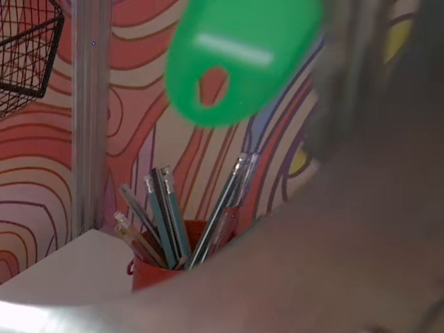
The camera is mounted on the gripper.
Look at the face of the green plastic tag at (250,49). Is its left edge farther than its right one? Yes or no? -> Yes.
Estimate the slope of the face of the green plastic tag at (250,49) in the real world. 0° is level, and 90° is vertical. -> 84°.
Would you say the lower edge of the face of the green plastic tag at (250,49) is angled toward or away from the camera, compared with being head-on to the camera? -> Away.
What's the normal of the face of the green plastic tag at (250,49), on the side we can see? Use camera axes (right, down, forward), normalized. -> [-0.53, 0.22, -0.82]
